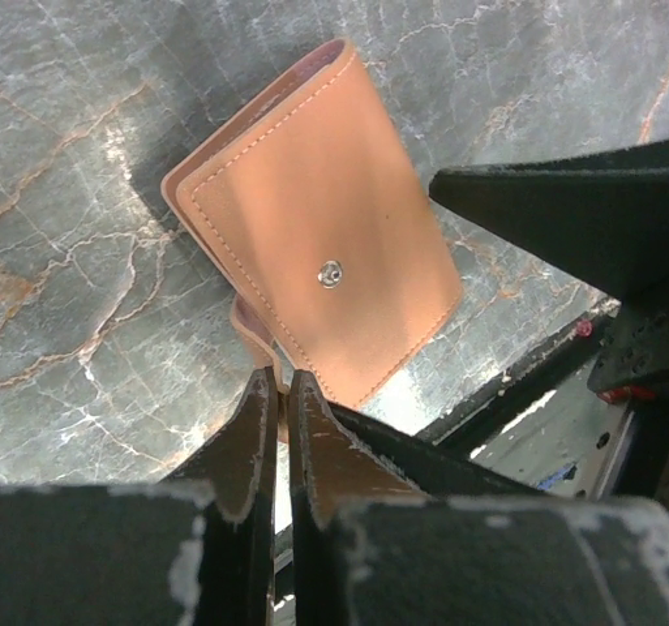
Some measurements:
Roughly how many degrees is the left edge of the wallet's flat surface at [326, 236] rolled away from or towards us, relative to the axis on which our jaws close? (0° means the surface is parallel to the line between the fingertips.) Towards us by 31°.
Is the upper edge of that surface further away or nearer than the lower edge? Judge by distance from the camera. Nearer.
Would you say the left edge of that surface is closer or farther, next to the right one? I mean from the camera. Closer.
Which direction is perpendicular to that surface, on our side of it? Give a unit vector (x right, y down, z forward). x=0.57, y=0.27, z=-0.78
